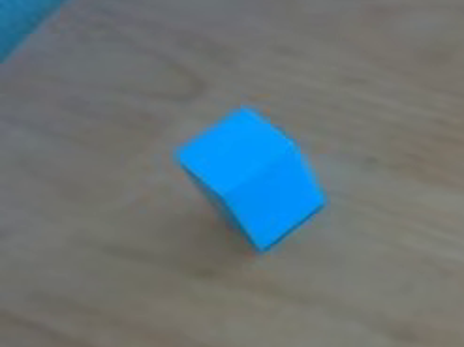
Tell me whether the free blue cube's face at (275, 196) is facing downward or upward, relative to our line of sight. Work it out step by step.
Normal (right, down, forward): [0.46, 0.42, -0.78]
Result: Downward
